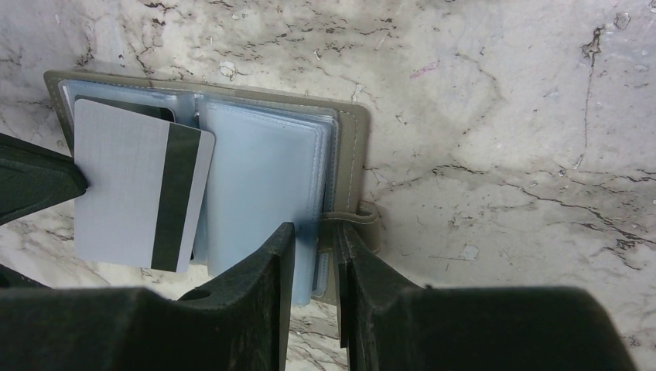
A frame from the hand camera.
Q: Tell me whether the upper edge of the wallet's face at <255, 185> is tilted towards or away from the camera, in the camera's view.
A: towards the camera
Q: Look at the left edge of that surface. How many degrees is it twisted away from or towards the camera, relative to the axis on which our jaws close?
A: away from the camera by 20 degrees
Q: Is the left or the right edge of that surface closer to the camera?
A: the right edge
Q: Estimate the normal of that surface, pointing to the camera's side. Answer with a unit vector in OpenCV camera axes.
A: (-0.33, 0.35, -0.88)
